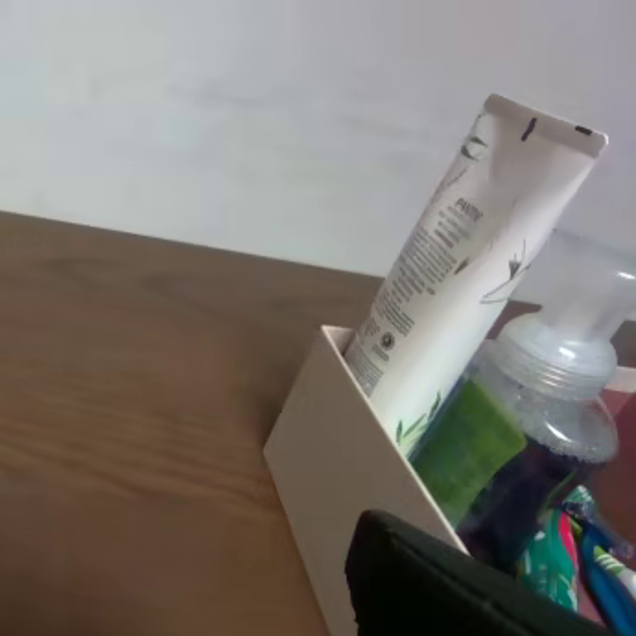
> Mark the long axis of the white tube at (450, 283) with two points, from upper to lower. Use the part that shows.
(549, 105) and (366, 433)
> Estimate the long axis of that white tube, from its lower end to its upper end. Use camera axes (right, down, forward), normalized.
(0.37, -0.88, -0.29)
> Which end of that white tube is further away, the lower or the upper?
the lower end
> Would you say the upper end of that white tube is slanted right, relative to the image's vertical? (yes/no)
yes
